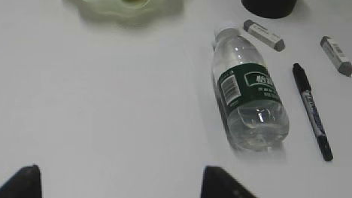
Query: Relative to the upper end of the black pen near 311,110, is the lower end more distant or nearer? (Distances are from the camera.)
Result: Nearer
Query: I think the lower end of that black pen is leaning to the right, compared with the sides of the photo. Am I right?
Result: Yep
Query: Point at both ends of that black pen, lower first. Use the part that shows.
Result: 329,160 and 295,63
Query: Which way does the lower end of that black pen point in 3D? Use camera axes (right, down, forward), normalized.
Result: (0.04, 0.78, -0.63)
